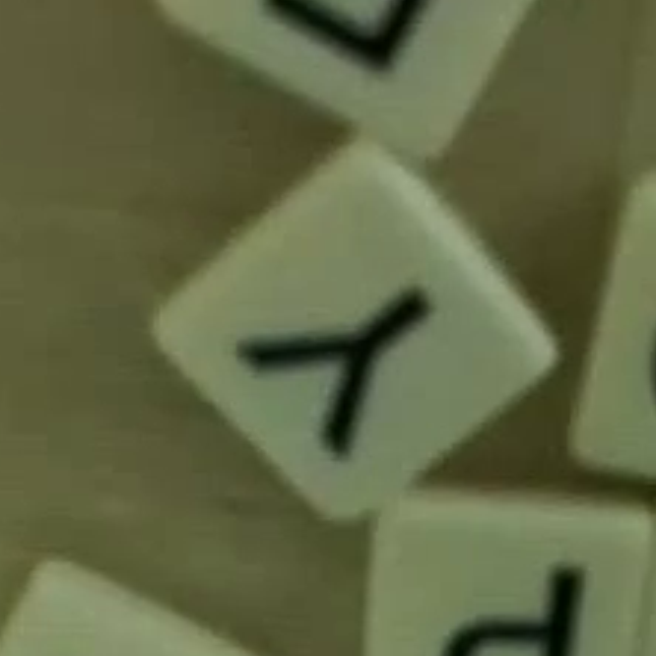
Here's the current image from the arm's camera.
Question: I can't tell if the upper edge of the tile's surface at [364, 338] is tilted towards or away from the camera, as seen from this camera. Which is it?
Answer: Towards.

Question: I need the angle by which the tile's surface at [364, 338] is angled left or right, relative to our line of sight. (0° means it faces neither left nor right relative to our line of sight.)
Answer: 0 deg.

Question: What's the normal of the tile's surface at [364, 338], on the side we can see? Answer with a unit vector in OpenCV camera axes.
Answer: x=-0.02, y=0.41, z=-0.91

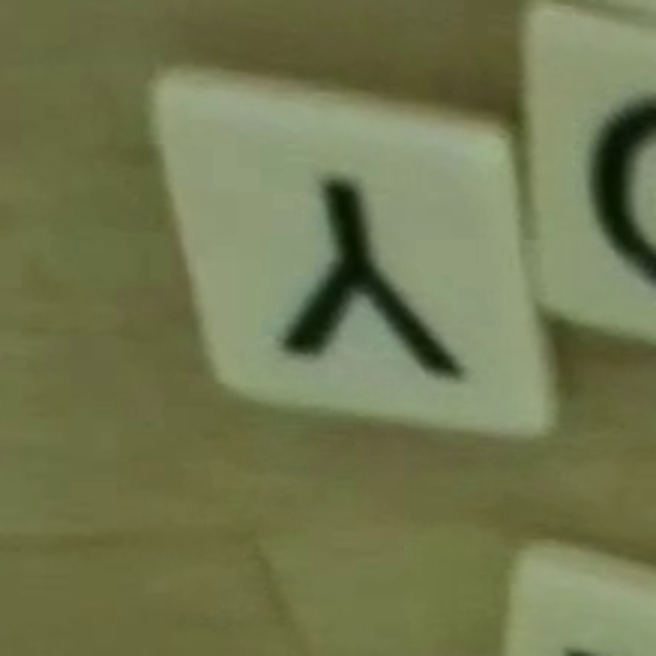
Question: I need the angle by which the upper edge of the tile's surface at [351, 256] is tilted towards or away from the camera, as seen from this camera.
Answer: Towards by 23 deg.

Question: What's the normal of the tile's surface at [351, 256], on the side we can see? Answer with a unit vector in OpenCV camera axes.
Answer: x=-0.36, y=0.39, z=-0.85

